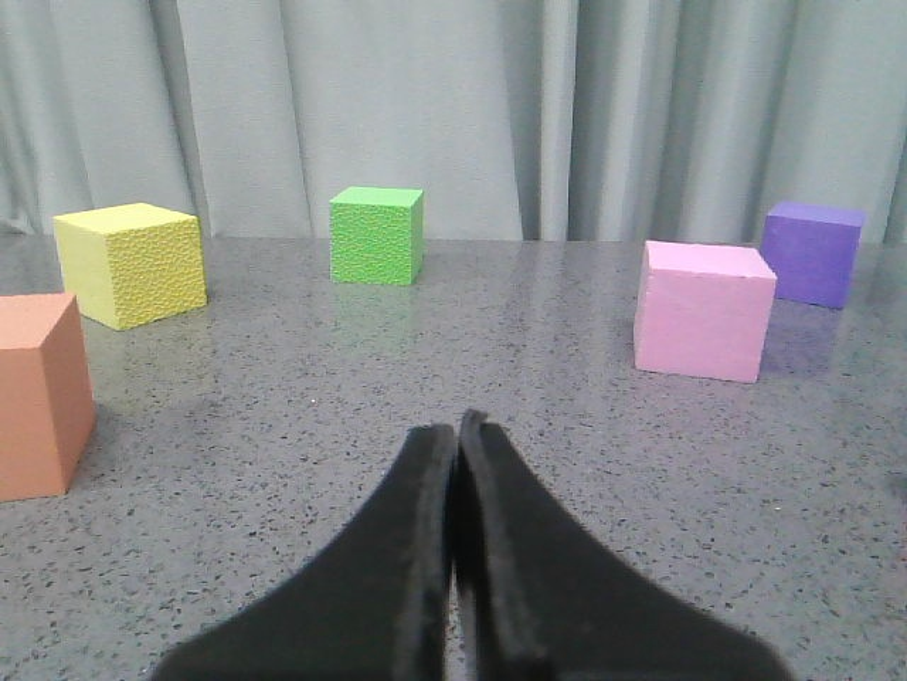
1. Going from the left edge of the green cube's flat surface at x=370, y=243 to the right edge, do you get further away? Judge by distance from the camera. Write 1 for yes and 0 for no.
0
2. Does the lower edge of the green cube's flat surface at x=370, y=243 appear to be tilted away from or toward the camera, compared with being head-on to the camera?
away
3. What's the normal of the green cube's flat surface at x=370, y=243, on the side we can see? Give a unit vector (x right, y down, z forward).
x=-0.09, y=0.40, z=-0.91
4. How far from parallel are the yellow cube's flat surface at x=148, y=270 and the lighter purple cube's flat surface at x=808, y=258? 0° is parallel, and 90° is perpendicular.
85 degrees
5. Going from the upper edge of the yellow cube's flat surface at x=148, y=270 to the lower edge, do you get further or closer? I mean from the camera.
further
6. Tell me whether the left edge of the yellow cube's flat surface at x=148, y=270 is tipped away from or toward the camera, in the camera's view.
toward
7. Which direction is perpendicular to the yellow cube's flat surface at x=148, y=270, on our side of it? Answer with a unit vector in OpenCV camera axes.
x=0.79, y=0.27, z=-0.55
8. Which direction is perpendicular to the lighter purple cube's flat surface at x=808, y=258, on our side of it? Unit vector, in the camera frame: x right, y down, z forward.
x=-0.54, y=0.32, z=-0.78
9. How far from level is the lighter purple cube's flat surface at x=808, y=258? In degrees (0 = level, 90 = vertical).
90 degrees
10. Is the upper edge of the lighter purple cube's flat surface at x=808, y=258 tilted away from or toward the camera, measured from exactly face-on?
toward
